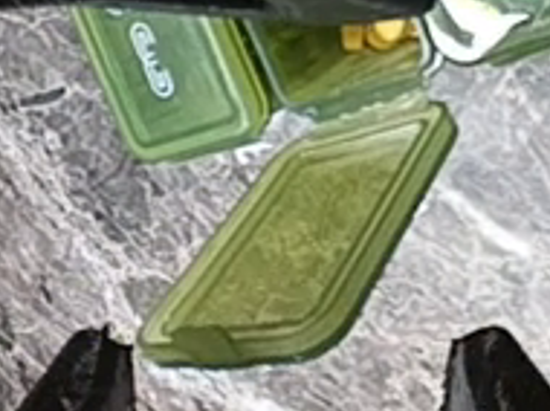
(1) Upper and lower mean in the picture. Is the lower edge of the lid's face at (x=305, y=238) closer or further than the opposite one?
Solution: Closer.
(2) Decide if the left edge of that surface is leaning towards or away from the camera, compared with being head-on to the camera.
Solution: Away.
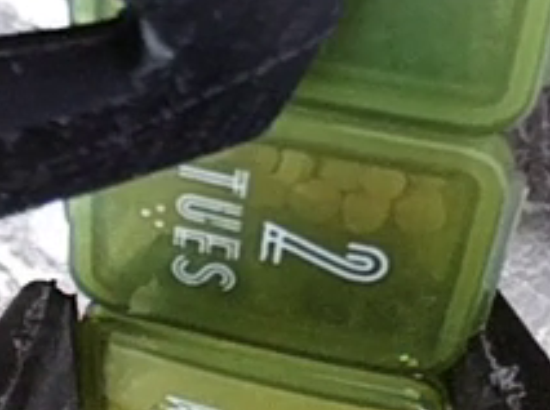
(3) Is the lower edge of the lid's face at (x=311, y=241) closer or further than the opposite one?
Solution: Further.
